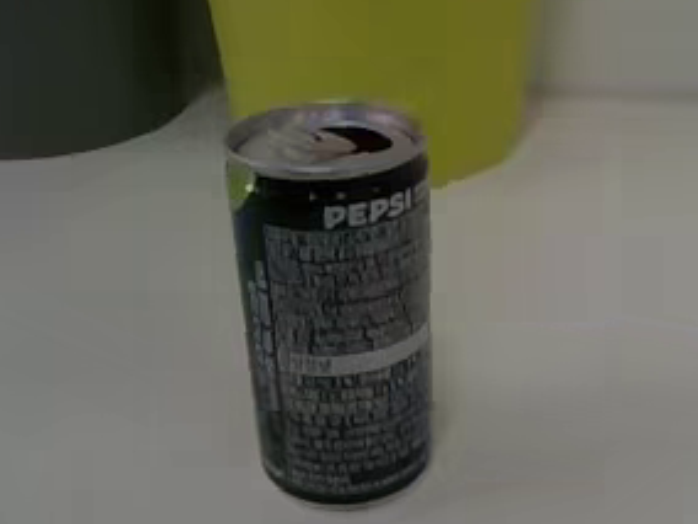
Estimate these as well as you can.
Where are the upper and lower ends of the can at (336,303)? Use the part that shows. (323,103) and (350,503)
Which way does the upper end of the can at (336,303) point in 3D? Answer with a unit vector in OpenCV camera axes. [-0.05, -0.90, -0.42]
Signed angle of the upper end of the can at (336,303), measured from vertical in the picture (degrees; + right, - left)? -4
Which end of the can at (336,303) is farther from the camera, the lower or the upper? the lower end
